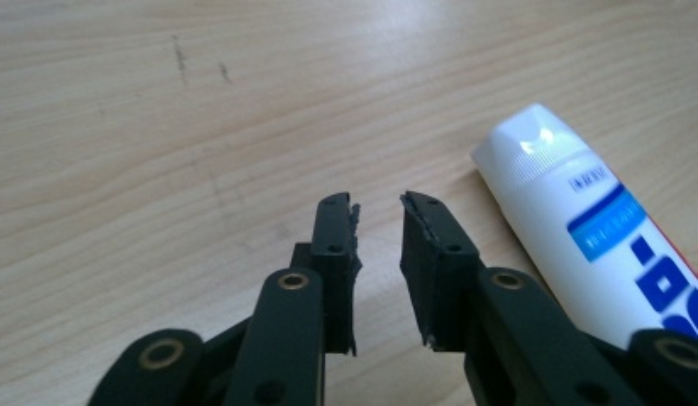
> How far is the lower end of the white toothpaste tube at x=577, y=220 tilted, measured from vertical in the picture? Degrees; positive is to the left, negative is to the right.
-35
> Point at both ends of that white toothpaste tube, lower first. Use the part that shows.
x=665, y=344 and x=506, y=120
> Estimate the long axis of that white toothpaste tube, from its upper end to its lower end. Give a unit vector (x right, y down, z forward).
[0.40, 0.85, -0.33]
